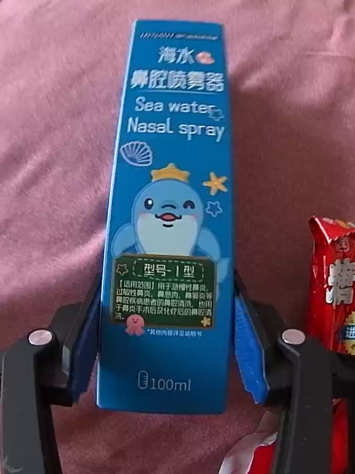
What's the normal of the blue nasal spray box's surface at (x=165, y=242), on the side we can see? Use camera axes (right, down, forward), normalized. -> (0.04, -0.20, -0.98)
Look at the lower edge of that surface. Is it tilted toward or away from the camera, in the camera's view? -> Toward.
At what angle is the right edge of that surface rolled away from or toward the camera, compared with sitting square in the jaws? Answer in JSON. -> {"direction": "none", "degrees": 0}
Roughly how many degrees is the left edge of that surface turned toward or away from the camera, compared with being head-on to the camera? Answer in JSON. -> {"direction": "none", "degrees": 0}
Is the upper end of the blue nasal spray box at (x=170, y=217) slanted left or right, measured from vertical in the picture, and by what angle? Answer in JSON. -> {"direction": "right", "degrees": 4}
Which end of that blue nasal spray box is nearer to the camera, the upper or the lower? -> Lower.
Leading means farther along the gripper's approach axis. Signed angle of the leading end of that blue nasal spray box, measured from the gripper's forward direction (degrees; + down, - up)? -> -58
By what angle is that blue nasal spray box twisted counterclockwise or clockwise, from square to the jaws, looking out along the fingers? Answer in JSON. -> {"direction": "clockwise", "degrees": 4}
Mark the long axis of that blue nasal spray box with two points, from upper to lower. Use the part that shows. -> (x=182, y=21) and (x=157, y=413)
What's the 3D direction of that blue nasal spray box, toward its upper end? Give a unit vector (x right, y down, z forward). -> (0.06, -0.98, 0.20)
